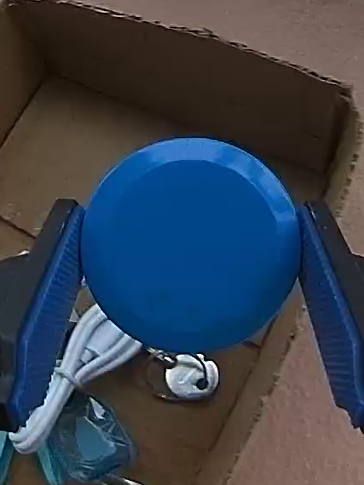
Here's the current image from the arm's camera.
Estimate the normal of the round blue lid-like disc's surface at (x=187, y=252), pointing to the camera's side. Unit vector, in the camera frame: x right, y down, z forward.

(-0.05, 0.07, -1.00)

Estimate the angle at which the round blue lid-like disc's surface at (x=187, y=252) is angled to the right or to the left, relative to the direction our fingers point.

3° left

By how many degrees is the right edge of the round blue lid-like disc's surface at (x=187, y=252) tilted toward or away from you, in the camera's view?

2° toward

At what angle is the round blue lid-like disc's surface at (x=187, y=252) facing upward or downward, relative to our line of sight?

5° down

